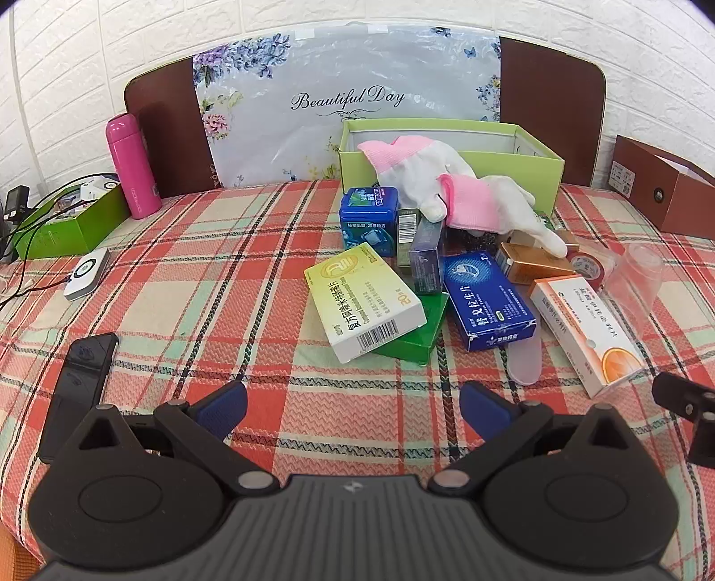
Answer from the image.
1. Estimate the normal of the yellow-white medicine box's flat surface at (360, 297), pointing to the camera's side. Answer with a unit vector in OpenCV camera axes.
(-0.29, -0.75, -0.60)
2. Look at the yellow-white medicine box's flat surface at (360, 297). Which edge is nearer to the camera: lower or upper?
The lower edge.
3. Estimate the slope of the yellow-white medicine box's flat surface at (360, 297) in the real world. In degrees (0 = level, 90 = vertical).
14 deg.
